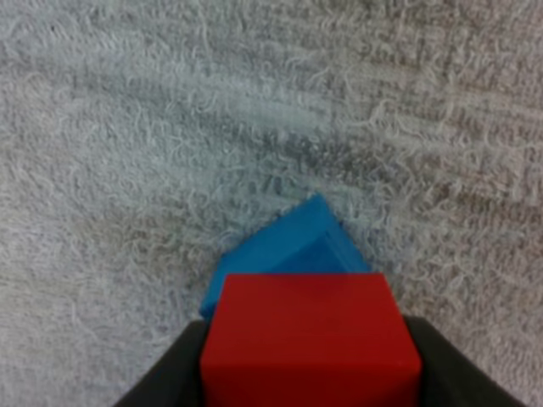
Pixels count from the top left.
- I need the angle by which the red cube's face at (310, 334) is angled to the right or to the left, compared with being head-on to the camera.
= 2 deg to the right
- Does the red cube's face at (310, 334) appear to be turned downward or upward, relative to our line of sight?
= upward
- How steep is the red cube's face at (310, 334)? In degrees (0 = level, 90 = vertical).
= 89 deg
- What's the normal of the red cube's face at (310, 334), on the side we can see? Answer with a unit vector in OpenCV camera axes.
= (-0.01, -0.95, -0.30)
